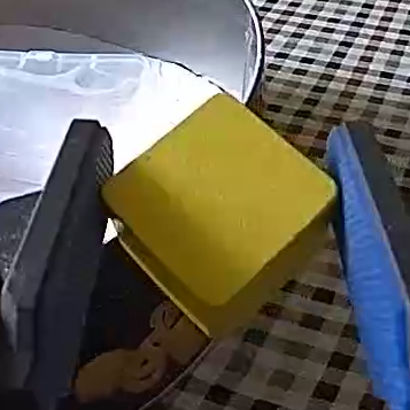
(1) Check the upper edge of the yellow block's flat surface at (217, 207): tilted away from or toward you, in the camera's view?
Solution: away
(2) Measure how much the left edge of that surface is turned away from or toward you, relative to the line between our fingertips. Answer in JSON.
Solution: {"direction": "away", "degrees": 1}
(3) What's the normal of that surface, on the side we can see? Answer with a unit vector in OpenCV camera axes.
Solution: [-0.03, -0.34, -0.94]
